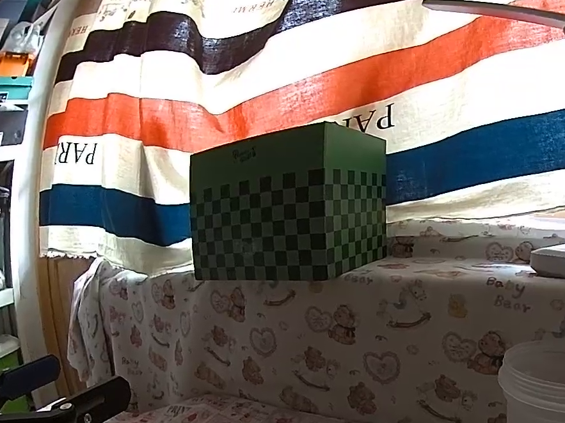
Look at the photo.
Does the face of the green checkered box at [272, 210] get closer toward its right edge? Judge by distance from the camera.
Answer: yes
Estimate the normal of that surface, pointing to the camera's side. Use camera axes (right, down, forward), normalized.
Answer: [-0.60, 0.06, -0.80]
